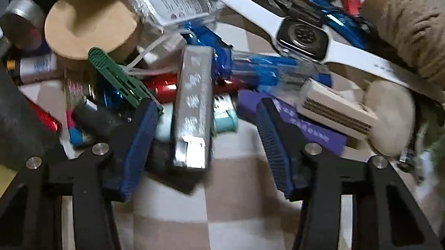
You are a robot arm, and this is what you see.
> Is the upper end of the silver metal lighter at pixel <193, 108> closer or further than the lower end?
Further.
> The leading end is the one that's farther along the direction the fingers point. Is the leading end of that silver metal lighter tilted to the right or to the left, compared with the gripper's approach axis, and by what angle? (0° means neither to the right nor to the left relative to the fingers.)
Right by 1 degree.
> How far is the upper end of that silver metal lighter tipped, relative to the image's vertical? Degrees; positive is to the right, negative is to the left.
2
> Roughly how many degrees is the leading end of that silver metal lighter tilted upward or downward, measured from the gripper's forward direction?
Up by 33 degrees.
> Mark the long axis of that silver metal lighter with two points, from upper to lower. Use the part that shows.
<196, 46> and <191, 170>
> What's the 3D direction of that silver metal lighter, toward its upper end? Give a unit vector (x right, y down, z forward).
x=-0.03, y=-0.93, z=0.38
